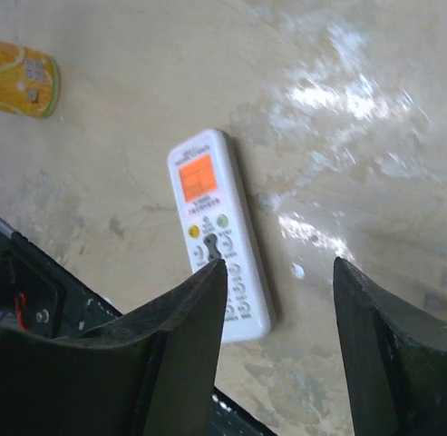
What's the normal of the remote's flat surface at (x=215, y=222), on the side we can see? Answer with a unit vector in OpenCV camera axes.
x=-0.65, y=0.03, z=-0.76
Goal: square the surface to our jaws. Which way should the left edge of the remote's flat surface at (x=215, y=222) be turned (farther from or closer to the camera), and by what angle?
Turn it closer to the camera by 31°
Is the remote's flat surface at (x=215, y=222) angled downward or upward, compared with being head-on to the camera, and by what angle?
Down by 3°
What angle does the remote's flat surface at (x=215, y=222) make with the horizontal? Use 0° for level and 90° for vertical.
1°
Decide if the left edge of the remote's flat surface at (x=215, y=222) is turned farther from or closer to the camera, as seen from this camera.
Farther
